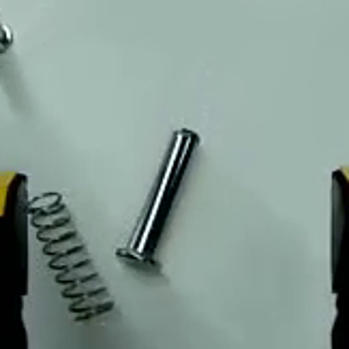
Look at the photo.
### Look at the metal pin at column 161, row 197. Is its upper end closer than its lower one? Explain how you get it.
Ends: upper column 188, row 129; lower column 133, row 264
Axis, lower to upper (right, down, forward): (0.33, -0.88, 0.35)
Result: No.

